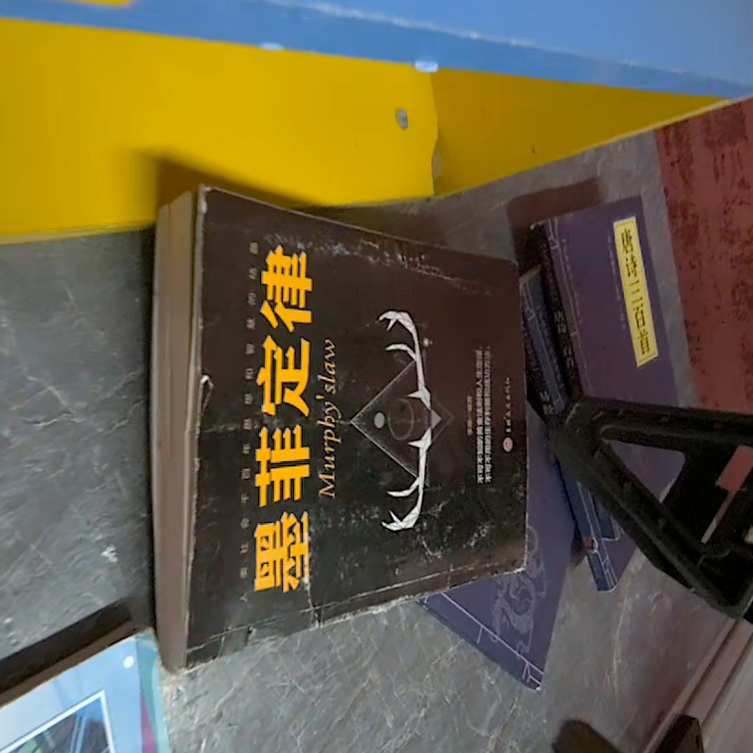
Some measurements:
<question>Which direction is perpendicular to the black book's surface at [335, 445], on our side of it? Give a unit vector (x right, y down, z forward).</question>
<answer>x=0.77, y=-0.01, z=-0.63</answer>
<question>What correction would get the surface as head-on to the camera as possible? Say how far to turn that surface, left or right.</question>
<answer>turn it left by 48 degrees</answer>
